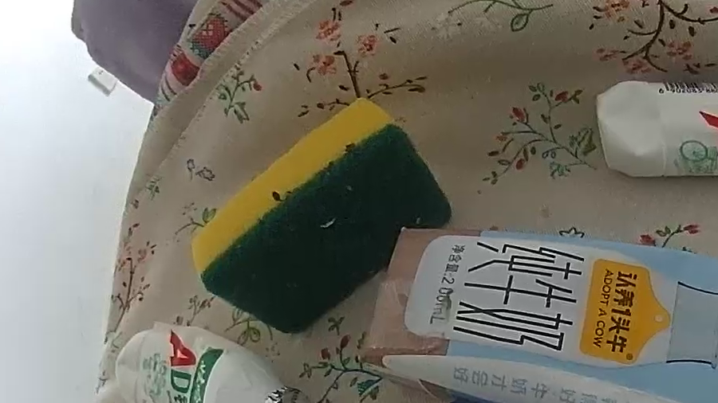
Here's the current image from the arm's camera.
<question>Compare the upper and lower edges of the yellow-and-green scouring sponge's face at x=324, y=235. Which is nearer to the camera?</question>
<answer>The upper edge</answer>
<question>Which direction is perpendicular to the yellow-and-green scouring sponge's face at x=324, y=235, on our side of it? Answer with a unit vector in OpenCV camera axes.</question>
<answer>x=0.33, y=0.54, z=-0.77</answer>
